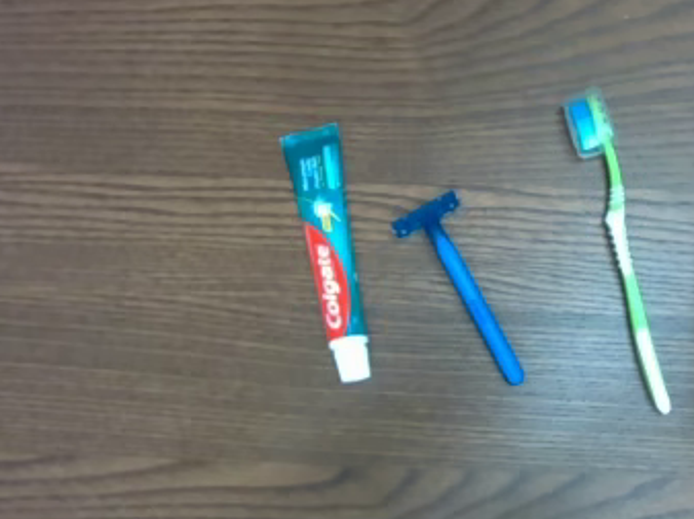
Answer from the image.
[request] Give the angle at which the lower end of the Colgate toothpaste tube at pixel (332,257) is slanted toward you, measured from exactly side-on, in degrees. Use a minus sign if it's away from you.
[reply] 20
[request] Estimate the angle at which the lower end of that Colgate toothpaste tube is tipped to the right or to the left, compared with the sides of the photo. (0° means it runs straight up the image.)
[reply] 10° to the right
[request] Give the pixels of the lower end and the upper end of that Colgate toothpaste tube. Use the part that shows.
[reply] (354,381) and (308,126)
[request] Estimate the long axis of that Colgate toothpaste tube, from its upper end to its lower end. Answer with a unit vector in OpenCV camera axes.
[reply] (0.16, 0.93, -0.32)
